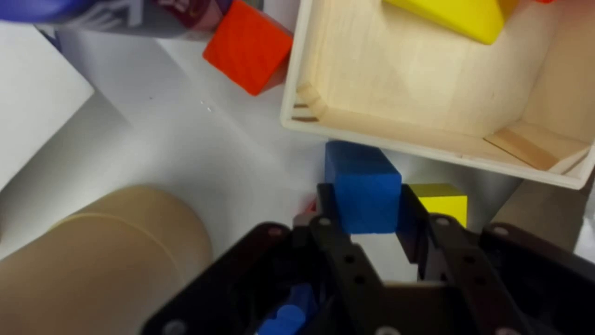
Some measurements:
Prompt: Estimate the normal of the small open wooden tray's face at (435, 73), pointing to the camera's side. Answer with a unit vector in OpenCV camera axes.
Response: x=-0.09, y=0.33, z=-0.94

